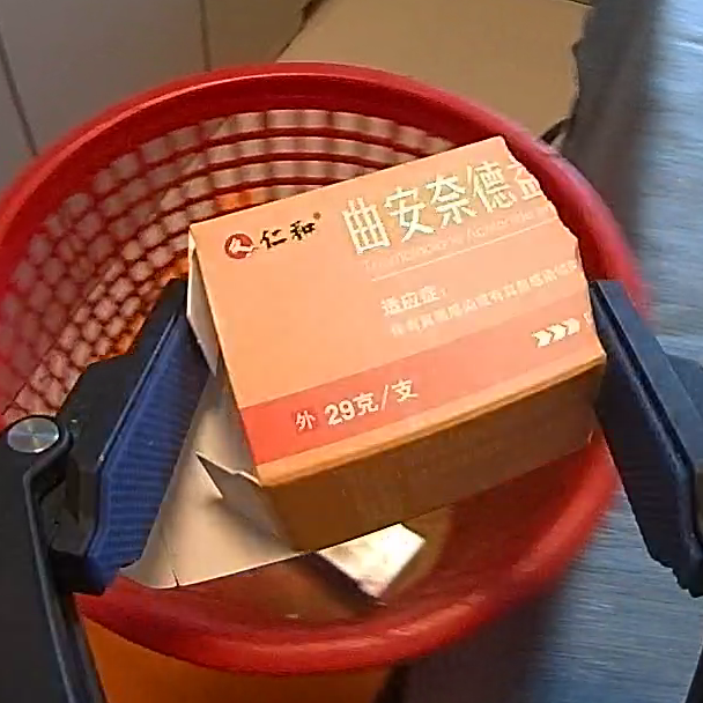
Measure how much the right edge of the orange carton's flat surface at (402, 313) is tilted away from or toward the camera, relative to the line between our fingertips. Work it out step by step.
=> Normal (right, down, forward): (-0.03, -0.33, -0.94)
Line between the fingertips: (1.00, 0.01, -0.05)
Result: 1 deg away.
